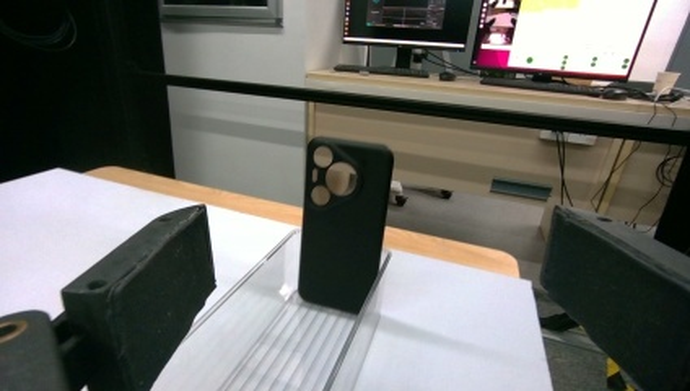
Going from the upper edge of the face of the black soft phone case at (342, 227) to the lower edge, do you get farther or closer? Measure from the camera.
Farther
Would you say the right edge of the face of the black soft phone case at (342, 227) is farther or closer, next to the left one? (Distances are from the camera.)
Closer
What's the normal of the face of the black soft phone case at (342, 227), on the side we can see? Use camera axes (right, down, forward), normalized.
x=-0.26, y=0.25, z=-0.93
